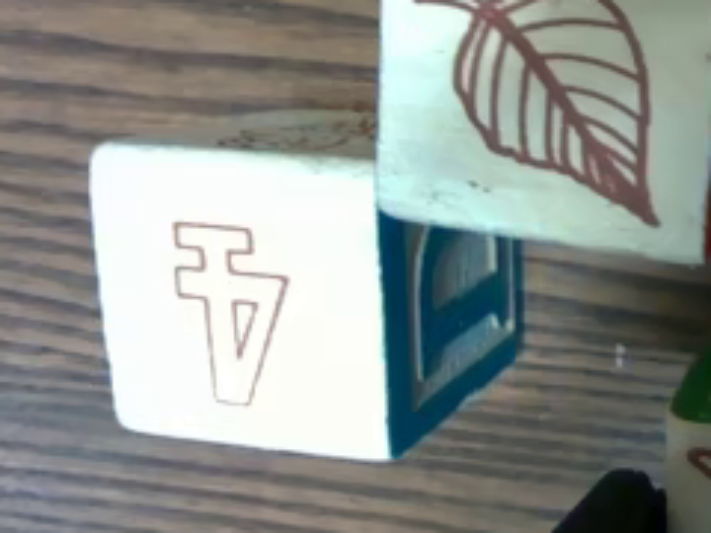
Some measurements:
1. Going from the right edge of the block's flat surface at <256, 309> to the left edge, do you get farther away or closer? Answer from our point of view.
Farther away.
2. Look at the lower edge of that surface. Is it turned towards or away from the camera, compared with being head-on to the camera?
Away from the camera.
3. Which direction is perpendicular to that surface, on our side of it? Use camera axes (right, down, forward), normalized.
[-0.54, 0.24, -0.81]
